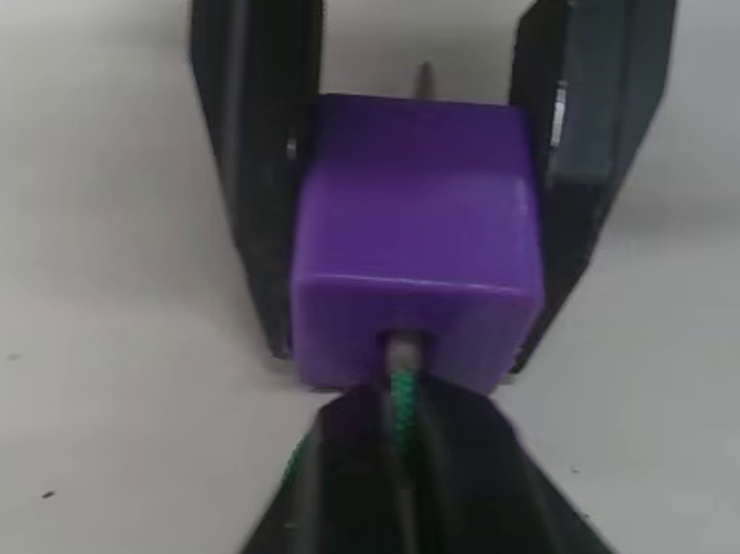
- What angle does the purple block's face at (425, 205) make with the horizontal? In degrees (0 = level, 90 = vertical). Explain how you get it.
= Normal (right, down, forward): x=0.04, y=-0.52, z=-0.85
Up: x=0.07, y=-0.60, z=-0.80
Result: 6°
